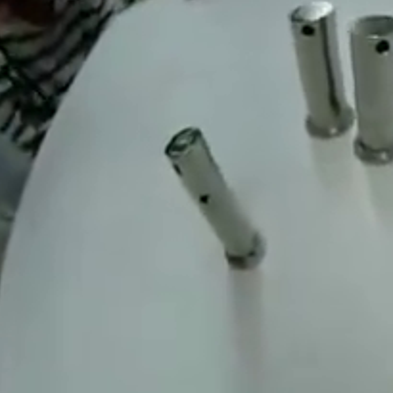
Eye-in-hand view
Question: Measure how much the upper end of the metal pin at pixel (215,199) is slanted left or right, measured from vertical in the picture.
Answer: 32° left.

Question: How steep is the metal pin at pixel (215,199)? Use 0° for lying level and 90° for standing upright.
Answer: 89°.

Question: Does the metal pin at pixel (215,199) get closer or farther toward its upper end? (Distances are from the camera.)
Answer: Closer.

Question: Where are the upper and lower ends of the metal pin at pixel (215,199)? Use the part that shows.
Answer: (177,133) and (258,263)

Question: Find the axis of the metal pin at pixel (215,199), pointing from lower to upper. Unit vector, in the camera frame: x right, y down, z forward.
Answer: (-0.46, -0.61, -0.65)

